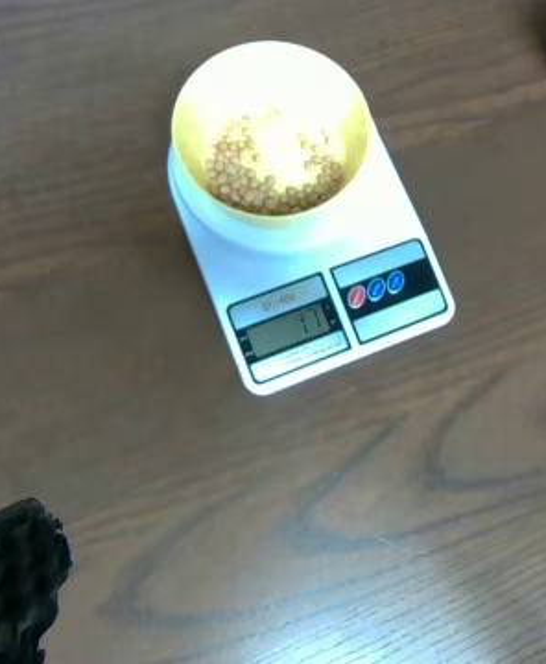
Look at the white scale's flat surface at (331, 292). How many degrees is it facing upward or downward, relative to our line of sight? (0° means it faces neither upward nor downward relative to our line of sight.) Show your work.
Normal (right, down, forward): [0.02, -0.16, -0.99]
Result: Up by 13°.

